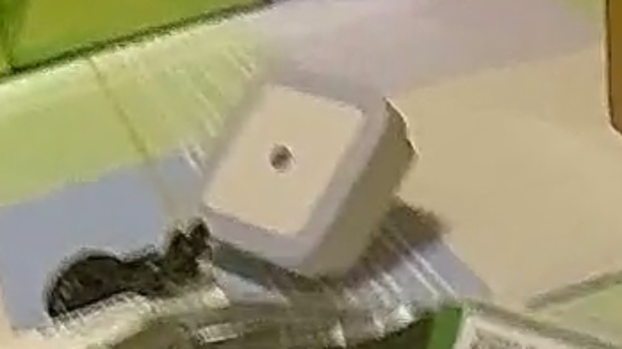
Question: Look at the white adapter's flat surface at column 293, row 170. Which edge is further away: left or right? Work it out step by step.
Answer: Normal (right, down, forward): [-0.52, -0.43, -0.74]
Result: Left

